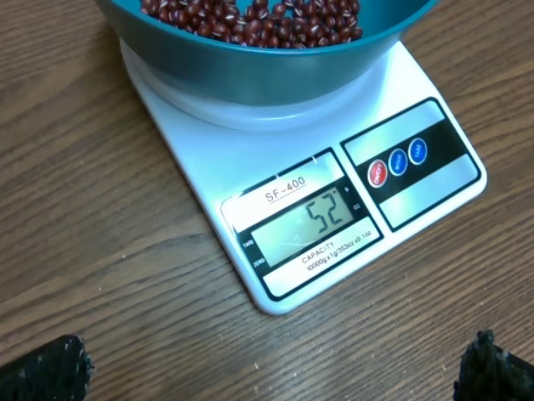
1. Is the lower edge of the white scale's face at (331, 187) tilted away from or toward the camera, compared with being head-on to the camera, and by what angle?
toward by 17°
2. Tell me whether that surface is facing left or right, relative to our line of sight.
right
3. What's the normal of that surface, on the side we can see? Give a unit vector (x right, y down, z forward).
[0.13, -0.25, -0.96]
